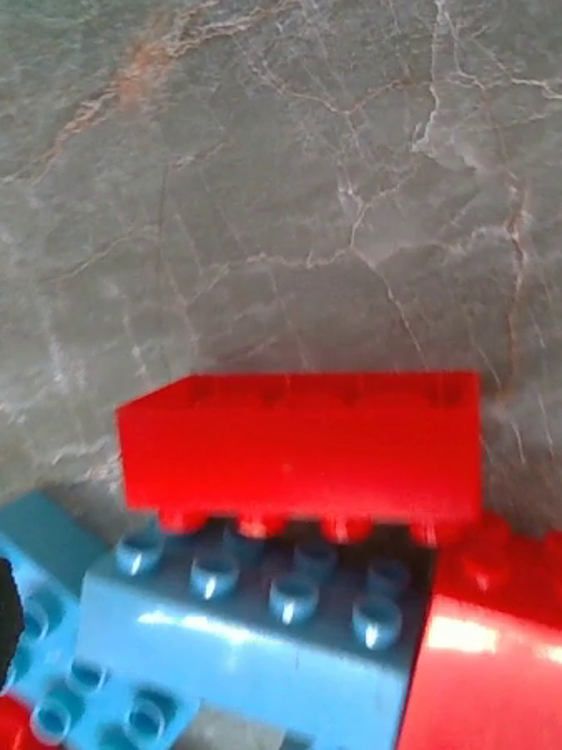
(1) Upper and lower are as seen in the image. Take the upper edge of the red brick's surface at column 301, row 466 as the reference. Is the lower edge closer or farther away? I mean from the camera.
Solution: Farther away
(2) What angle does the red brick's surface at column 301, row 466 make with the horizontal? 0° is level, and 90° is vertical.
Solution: 1 degree
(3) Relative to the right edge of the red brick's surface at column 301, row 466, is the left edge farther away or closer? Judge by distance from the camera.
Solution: Farther away
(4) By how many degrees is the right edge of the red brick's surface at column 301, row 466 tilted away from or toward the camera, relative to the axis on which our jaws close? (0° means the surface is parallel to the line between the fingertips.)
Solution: 13 degrees toward
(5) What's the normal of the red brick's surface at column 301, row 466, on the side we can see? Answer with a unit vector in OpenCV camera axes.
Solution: (-0.30, 0.18, -0.94)
